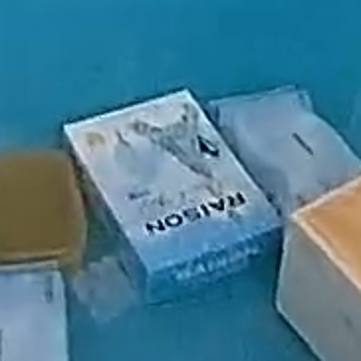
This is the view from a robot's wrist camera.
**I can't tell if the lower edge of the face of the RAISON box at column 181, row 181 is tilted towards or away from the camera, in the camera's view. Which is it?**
towards

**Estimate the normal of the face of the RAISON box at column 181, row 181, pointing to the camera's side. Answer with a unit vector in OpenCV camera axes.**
x=0.01, y=-0.68, z=-0.73

